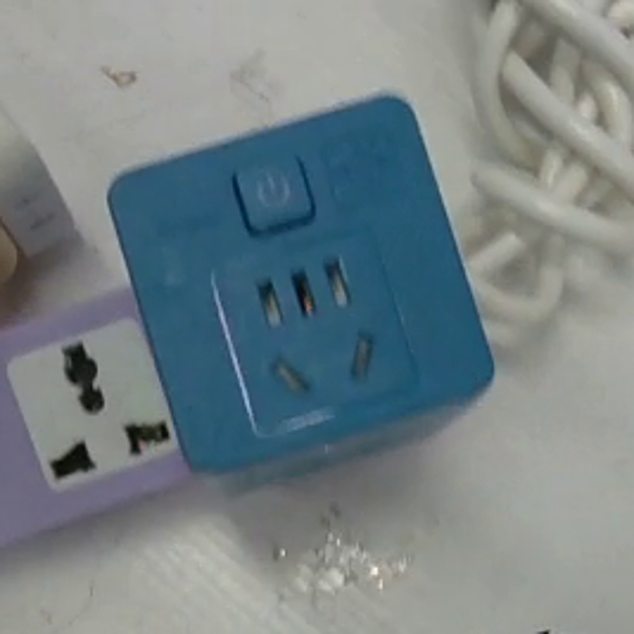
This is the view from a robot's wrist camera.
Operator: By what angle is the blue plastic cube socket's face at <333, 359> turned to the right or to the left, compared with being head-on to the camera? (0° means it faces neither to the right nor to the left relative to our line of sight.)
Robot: 3° right
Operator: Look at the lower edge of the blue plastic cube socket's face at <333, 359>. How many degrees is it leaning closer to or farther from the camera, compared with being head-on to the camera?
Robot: 11° closer
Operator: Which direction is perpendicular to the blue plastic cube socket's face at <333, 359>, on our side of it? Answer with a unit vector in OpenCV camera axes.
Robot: (0.04, -0.24, -0.97)
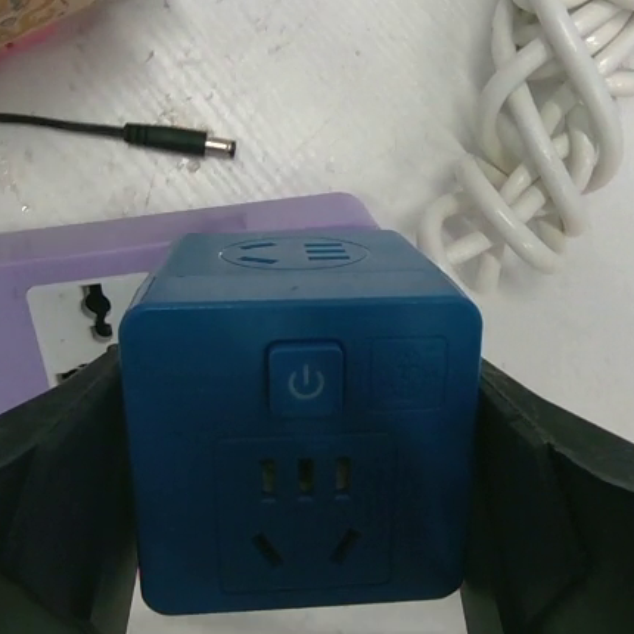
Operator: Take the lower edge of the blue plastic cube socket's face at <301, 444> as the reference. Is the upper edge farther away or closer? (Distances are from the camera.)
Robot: closer
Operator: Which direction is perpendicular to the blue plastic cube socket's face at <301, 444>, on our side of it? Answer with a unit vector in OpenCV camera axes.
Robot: (0.07, 0.26, -0.96)
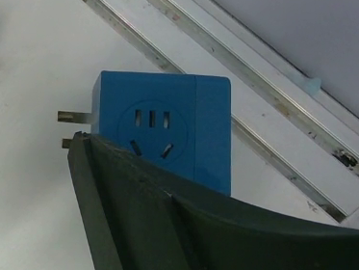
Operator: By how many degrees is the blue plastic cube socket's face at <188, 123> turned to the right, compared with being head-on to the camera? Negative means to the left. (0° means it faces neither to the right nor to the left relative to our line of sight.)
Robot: 16
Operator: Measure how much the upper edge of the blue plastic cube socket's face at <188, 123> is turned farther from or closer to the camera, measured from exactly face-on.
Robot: 4° farther
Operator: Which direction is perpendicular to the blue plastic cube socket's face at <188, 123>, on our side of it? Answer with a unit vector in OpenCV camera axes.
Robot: (0.26, -0.05, -0.97)
